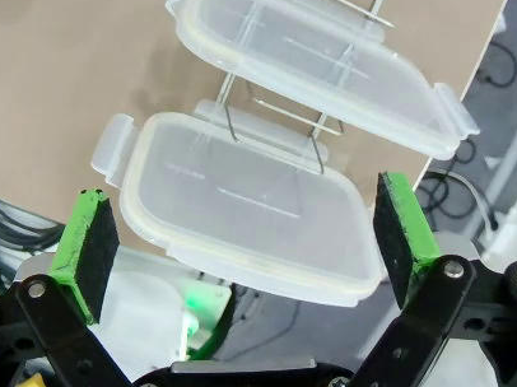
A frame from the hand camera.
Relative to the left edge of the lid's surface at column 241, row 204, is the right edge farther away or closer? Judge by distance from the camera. farther away
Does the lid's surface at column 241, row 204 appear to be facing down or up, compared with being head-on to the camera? up
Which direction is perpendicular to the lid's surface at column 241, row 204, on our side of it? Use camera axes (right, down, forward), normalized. [0.40, -0.72, -0.56]
